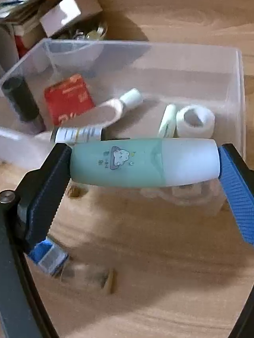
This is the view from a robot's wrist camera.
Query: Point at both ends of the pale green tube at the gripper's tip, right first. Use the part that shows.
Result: (219, 160) and (70, 162)
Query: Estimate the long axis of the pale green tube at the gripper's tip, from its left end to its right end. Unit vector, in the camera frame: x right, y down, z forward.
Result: [1.00, 0.00, -0.10]
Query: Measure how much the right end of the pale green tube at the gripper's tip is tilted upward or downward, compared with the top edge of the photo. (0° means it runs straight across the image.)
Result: Upward by 1°.
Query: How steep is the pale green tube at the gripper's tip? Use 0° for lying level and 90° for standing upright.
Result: 4°.
